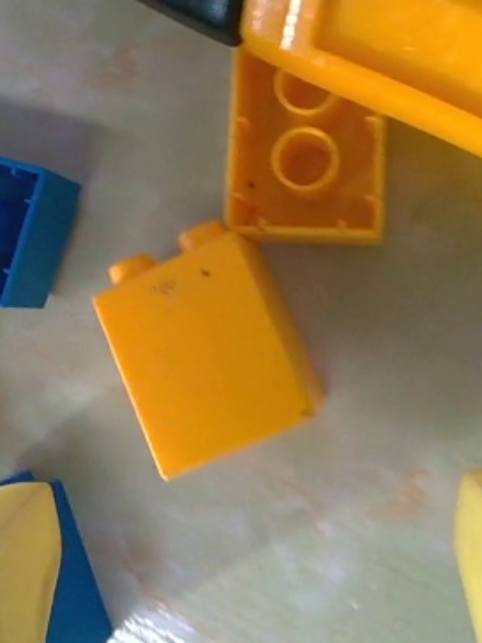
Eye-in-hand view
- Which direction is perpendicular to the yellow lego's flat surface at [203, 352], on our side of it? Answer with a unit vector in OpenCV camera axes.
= (-0.19, 0.01, -0.98)
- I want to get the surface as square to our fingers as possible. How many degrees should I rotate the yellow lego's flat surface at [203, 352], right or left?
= turn it right by 12 deg
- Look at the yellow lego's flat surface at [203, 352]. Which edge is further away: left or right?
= the left edge
